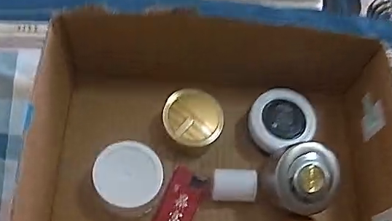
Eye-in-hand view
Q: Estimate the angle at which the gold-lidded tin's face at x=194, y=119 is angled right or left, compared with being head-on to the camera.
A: 11 deg right
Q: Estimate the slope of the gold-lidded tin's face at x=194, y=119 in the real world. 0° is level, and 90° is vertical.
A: 5 deg
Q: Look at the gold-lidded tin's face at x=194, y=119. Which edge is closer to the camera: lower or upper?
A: lower
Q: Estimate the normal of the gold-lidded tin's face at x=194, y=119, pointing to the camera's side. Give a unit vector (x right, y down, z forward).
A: x=0.17, y=-0.42, z=-0.89
